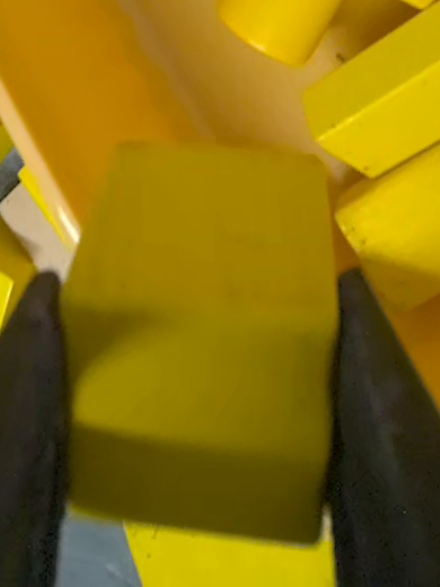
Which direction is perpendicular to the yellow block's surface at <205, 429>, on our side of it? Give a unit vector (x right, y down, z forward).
x=-0.05, y=0.53, z=-0.85
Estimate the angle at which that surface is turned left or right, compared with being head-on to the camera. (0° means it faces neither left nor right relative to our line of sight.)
left by 5°
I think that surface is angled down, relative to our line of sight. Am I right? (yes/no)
yes
